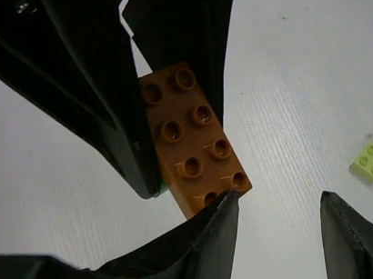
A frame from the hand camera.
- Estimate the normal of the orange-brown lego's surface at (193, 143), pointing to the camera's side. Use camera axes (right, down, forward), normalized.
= (0.35, -0.15, -0.93)
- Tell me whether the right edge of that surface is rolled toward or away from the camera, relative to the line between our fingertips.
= away
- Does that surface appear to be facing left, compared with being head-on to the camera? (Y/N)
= N
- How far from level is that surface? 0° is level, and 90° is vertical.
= 31 degrees
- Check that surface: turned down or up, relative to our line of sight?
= up
